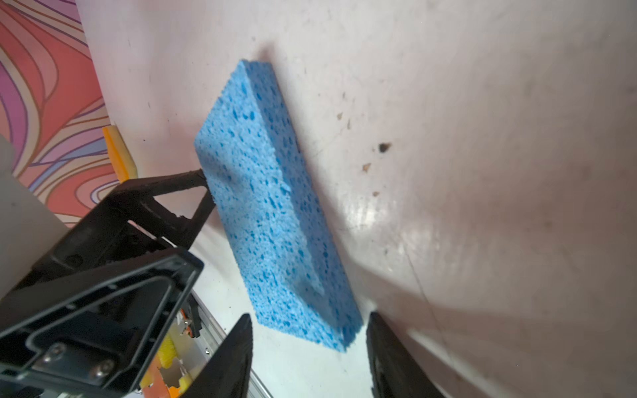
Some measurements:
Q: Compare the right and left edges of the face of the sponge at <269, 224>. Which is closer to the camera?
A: Right
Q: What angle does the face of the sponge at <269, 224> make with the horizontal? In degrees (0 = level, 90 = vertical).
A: 1 degree
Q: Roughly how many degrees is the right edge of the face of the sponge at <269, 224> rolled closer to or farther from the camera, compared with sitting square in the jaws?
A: 44 degrees closer
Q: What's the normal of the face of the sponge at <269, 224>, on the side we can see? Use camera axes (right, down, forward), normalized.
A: [-0.64, 0.28, -0.71]
